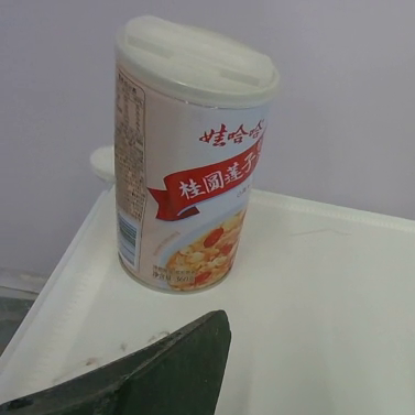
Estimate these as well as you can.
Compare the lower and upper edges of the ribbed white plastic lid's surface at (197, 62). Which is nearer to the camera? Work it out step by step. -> Normal (right, down, forward): (0.12, -0.67, -0.73)
Result: The lower edge.
